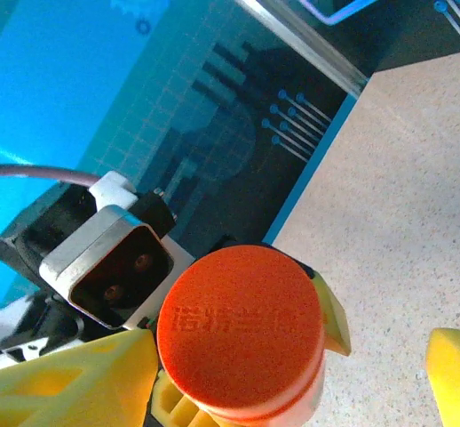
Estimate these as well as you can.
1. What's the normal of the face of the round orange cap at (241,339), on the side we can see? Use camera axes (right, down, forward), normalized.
(-0.11, -0.60, -0.80)
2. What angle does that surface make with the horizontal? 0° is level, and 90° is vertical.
54°
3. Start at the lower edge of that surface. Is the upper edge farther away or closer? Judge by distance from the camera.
Farther away
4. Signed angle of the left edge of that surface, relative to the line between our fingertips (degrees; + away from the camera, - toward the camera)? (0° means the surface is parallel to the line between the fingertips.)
-2
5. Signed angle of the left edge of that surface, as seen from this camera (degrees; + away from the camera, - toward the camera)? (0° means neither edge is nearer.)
5
